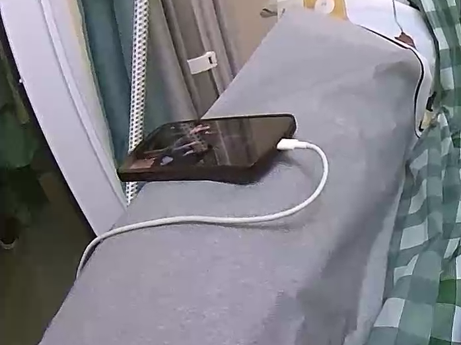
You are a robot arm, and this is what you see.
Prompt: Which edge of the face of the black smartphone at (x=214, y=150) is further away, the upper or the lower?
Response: Upper.

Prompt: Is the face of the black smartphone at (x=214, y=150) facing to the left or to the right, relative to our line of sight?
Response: Left.

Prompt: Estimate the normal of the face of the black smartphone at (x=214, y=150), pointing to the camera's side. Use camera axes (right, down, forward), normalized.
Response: x=-0.33, y=-0.81, z=-0.49

